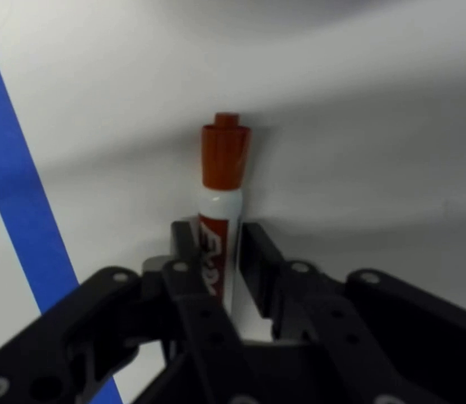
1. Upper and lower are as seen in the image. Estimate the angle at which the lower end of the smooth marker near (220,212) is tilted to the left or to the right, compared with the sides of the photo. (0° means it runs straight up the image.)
3 degrees left.
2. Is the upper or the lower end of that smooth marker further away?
Lower.
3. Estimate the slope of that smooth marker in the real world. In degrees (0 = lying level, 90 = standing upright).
2 degrees.
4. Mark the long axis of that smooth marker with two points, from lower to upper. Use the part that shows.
(215,312) and (225,113)
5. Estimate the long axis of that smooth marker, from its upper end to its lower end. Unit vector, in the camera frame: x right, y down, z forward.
(-0.06, 0.94, 0.34)
